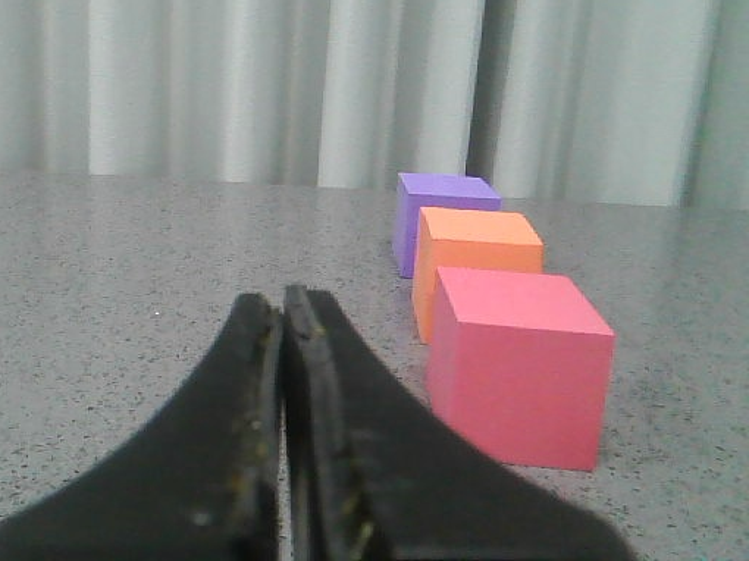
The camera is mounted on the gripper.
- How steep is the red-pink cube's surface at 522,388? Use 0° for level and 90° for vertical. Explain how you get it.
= Normal (right, down, forward): (0.03, 0.38, -0.92)
Up: (0.09, -0.93, -0.37)
Result: 89°
